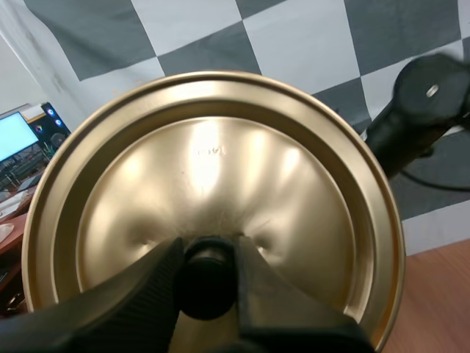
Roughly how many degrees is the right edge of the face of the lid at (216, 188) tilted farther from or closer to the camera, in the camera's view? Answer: Closer to the camera by 4 degrees
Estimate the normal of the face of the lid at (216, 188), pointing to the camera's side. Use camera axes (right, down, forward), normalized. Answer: x=-0.01, y=-0.02, z=-1.00
